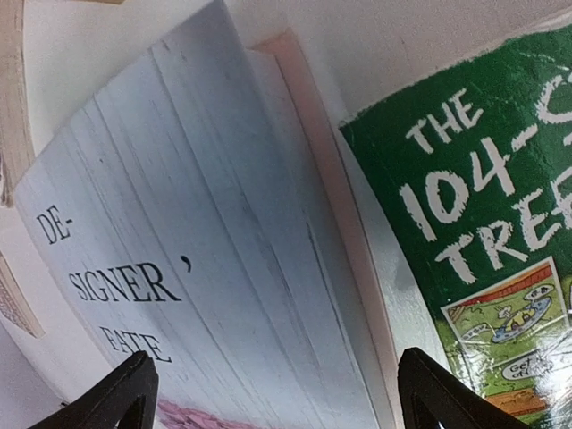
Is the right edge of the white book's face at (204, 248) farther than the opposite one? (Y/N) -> N
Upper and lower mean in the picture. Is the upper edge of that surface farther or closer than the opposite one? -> closer
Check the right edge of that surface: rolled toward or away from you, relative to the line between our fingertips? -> toward me
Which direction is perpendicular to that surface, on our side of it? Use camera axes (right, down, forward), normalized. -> x=-0.35, y=0.39, z=-0.85
